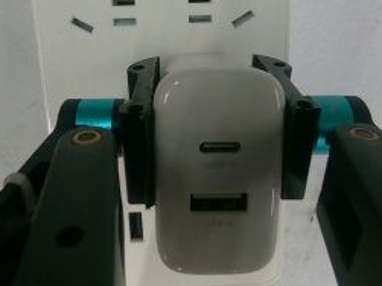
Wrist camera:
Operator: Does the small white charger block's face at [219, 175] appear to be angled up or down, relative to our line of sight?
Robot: Down
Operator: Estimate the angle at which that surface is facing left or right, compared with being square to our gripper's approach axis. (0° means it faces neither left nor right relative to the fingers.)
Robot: 0°
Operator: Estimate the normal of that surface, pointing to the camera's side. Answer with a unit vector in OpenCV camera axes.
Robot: x=0.04, y=0.34, z=-0.94
